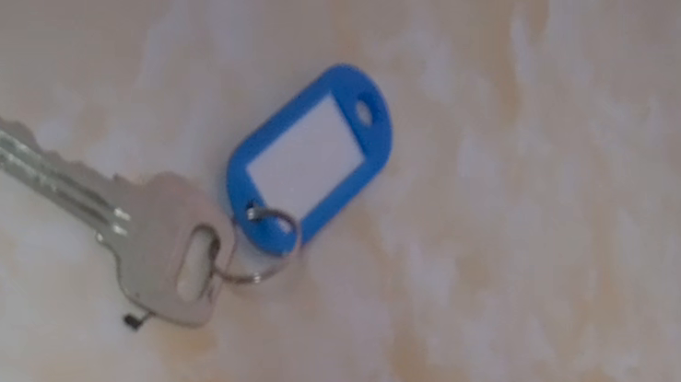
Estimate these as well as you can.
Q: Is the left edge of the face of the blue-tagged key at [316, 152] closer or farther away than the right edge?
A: Closer.
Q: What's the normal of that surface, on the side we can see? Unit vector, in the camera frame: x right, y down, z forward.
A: [0.61, -0.41, -0.68]
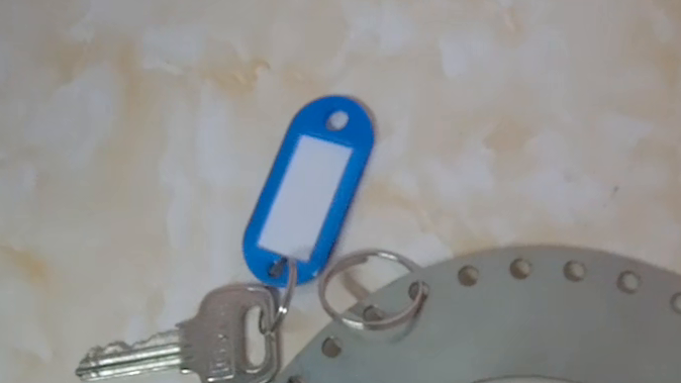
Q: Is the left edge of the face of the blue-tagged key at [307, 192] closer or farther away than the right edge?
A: Farther away.
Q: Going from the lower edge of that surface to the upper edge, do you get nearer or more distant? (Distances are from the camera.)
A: More distant.
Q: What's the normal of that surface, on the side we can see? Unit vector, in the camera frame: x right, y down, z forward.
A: [-0.25, -0.48, -0.84]
